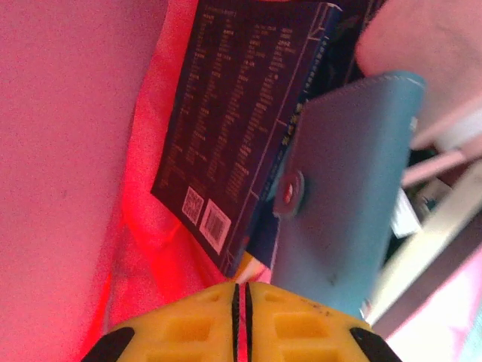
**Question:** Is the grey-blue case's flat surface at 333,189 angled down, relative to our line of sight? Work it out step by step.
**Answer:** Normal (right, down, forward): (-0.90, -0.18, -0.40)
Result: no

